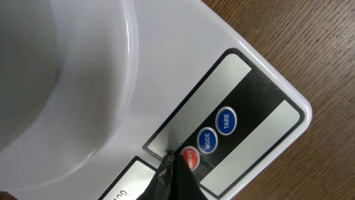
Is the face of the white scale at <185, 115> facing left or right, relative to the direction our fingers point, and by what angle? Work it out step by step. Normal (right, down, forward): (0.00, 0.25, -0.97)
Fingers: (0.00, -0.44, 0.90)
Result: 0 degrees
